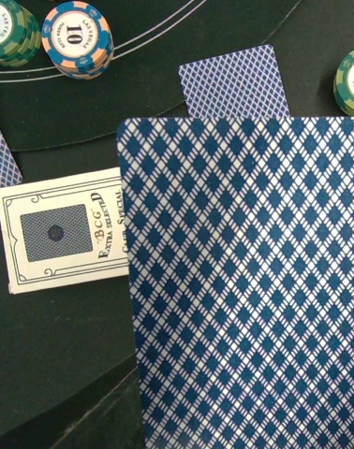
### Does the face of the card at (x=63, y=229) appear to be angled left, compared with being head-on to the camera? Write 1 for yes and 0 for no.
1

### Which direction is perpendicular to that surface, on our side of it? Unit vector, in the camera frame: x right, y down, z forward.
[-0.32, 0.00, -0.95]

